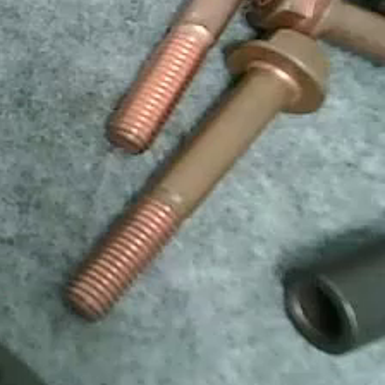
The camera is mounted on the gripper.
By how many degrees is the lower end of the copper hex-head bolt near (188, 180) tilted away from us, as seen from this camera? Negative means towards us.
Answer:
-25
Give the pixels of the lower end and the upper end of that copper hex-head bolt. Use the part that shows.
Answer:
(77, 312) and (308, 36)
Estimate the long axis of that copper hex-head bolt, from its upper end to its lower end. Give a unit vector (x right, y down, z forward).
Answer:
[-0.56, 0.73, -0.39]
